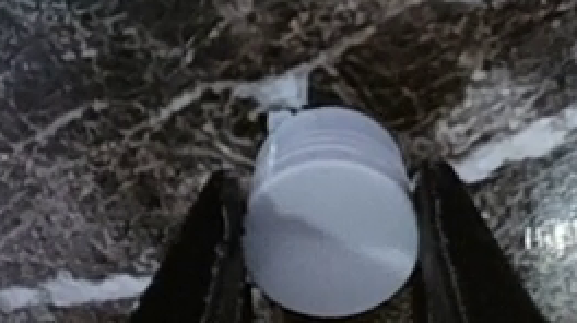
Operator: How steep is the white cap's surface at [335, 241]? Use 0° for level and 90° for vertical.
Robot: 2 deg
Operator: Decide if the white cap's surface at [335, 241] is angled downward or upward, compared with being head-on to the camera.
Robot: Down
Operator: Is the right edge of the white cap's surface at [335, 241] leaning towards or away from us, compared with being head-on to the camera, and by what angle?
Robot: 0 deg
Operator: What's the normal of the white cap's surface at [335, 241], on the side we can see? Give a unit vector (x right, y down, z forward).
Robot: x=-0.06, y=0.32, z=-0.95
